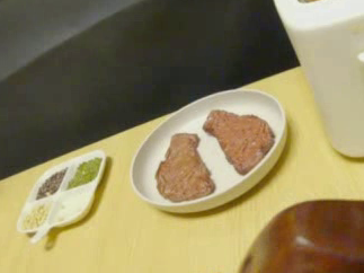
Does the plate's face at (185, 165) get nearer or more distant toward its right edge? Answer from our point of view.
nearer
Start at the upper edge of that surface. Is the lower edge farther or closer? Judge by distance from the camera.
closer
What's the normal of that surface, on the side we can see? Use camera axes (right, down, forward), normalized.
x=-0.48, y=-0.71, z=-0.52
